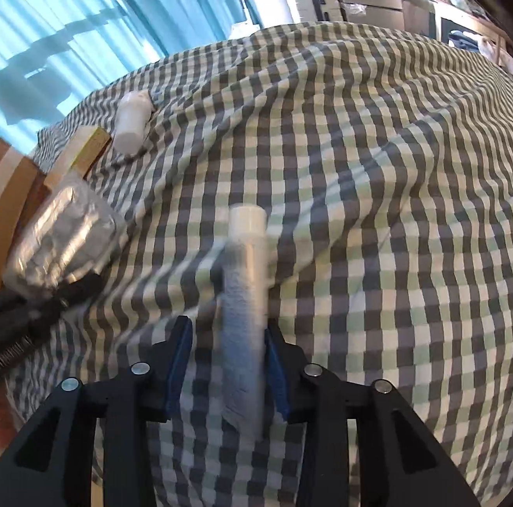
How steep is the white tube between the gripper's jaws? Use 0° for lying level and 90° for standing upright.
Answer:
9 degrees.
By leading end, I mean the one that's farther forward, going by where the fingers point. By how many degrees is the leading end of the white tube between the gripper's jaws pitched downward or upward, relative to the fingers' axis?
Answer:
Upward by 65 degrees.
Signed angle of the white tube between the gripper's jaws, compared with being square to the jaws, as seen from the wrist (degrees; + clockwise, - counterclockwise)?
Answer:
0
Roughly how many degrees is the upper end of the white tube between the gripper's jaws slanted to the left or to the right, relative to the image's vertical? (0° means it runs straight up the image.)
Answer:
0 degrees.
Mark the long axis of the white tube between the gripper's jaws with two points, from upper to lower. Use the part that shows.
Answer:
(x=242, y=205) and (x=240, y=442)
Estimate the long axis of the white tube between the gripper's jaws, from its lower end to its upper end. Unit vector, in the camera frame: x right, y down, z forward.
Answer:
x=-0.02, y=-0.98, z=0.20
